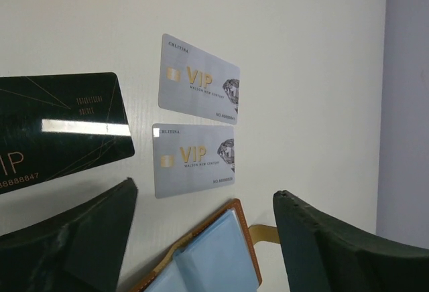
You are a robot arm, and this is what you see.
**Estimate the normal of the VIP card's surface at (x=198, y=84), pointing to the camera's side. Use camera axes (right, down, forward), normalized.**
x=0.71, y=-0.01, z=-0.71

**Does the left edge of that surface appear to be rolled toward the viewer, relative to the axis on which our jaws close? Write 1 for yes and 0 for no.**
1

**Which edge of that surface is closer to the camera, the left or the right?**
Left.

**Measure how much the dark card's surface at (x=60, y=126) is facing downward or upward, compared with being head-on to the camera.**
4 degrees up.

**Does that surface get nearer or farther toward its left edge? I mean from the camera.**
Nearer.

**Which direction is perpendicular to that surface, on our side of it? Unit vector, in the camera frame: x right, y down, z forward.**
x=0.71, y=-0.01, z=-0.71

